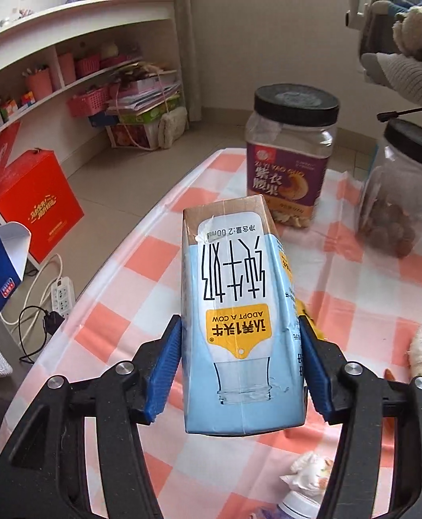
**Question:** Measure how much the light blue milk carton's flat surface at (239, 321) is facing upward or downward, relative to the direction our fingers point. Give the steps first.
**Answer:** Normal (right, down, forward): x=-0.19, y=-0.50, z=-0.85
Fingers: x=0.12, y=-0.25, z=0.96
Result: 44° up.

